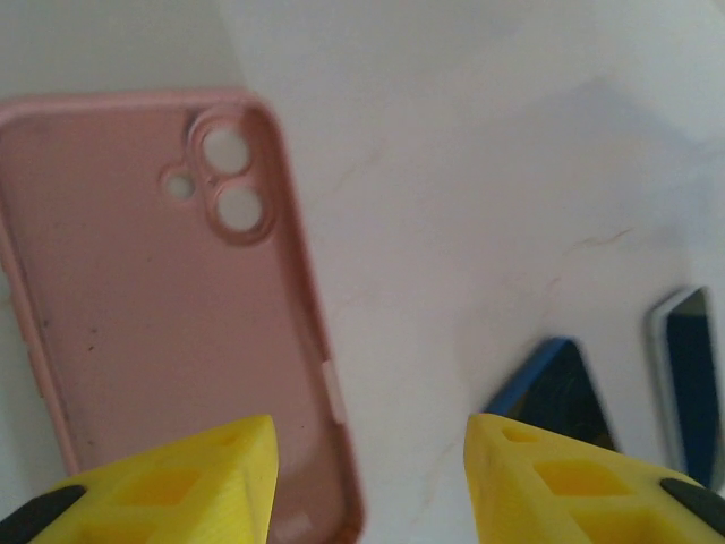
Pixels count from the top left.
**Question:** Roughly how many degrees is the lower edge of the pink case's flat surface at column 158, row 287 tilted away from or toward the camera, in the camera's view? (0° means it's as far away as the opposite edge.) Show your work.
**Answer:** Normal (right, down, forward): (0.53, -0.03, -0.85)
Result: 0 degrees

